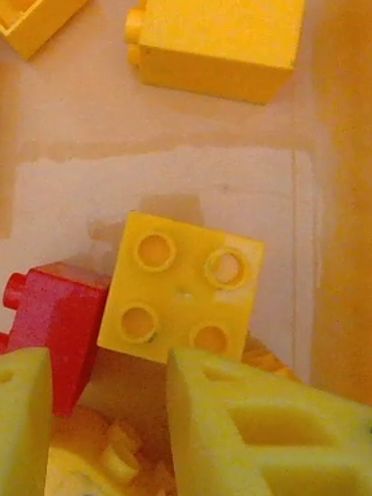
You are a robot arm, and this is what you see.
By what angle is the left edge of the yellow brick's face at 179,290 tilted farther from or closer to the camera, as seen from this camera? 3° closer
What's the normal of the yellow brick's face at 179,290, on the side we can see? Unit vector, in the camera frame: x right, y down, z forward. (0.06, 0.03, -1.00)
